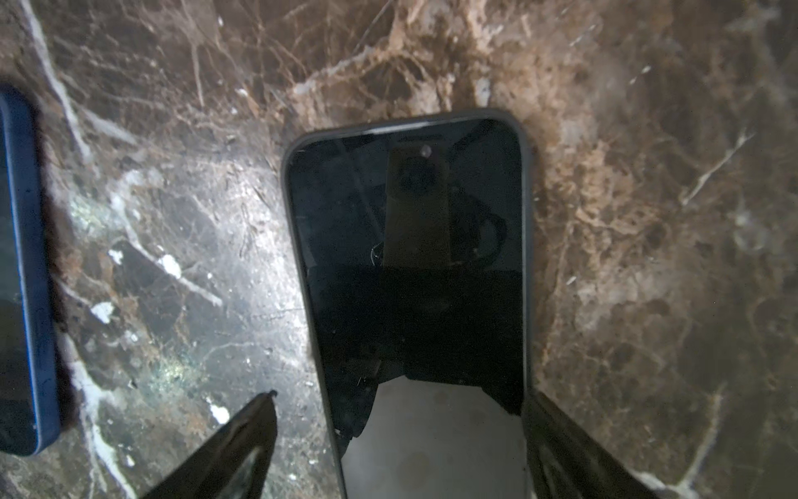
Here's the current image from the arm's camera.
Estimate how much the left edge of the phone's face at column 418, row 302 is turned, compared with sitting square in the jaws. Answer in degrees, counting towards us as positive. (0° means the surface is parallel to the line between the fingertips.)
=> -6
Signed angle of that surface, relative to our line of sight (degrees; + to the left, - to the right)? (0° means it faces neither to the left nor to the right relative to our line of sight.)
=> 2
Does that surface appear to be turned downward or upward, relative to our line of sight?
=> Downward.
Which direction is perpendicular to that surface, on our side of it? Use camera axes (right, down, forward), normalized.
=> (-0.09, 0.22, -0.97)
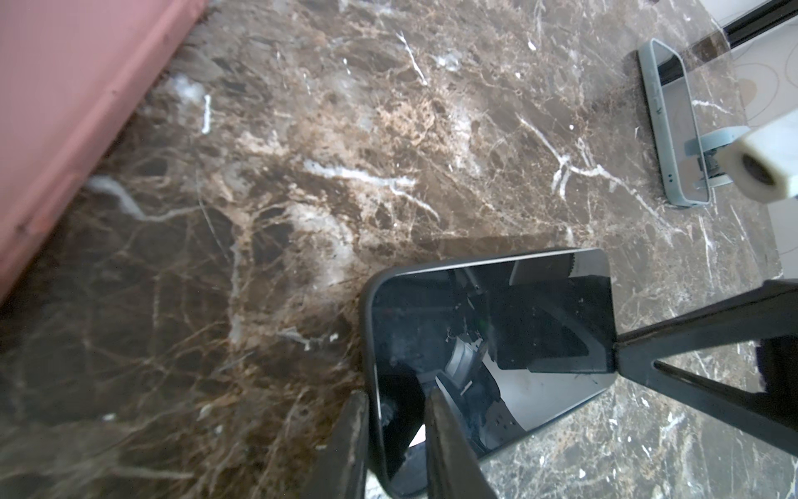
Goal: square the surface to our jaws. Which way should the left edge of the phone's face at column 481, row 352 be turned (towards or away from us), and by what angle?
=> Turn it away from us by 27 degrees.
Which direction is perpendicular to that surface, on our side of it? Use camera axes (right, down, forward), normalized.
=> (0.47, -0.10, -0.88)
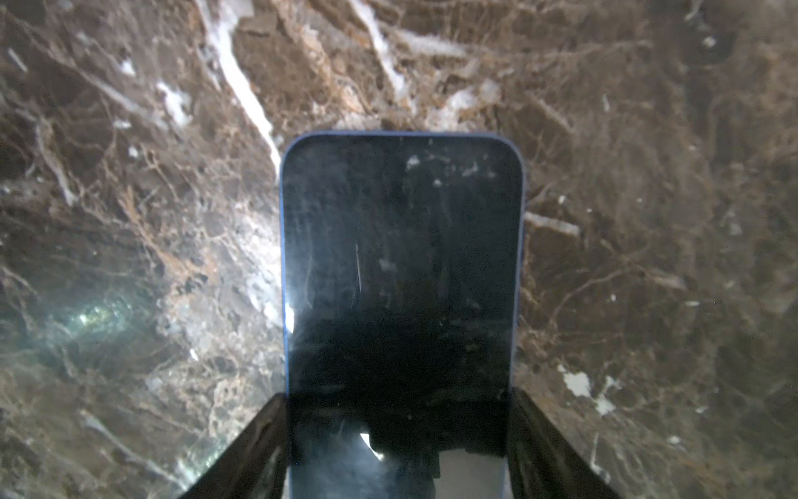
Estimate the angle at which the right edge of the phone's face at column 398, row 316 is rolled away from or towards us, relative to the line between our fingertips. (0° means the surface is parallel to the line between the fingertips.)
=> 0 degrees.
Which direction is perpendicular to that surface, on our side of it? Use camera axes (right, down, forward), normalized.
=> (0.02, 0.15, -0.99)
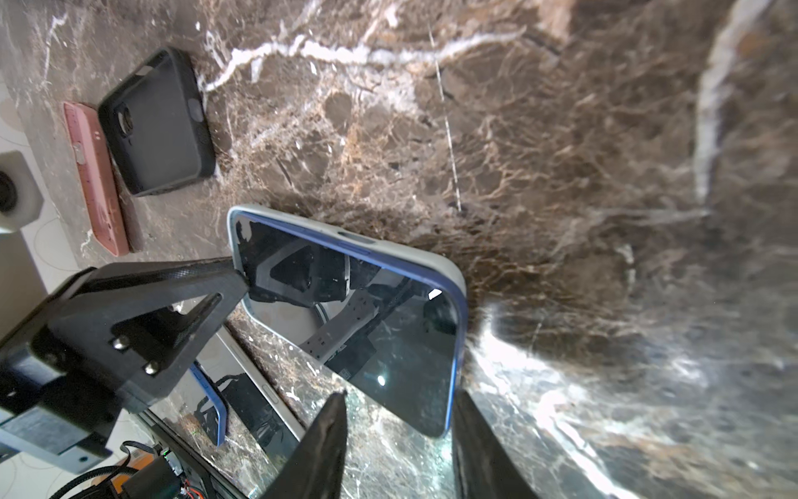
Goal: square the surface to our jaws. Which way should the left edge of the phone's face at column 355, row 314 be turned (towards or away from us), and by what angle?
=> Turn it towards us by 33 degrees.
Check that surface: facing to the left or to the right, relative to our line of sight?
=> To the left.
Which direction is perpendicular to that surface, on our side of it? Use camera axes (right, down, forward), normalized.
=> (-0.54, 0.30, -0.79)
